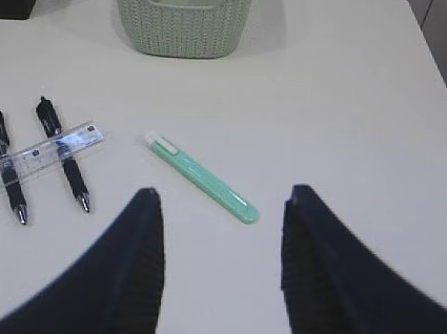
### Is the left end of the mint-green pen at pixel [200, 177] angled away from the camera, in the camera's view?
yes

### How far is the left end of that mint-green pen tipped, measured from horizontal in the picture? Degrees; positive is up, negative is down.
38

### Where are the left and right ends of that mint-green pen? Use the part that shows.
[146, 135] and [256, 221]

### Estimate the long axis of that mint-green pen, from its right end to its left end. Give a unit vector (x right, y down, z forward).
(-0.75, -0.56, 0.35)

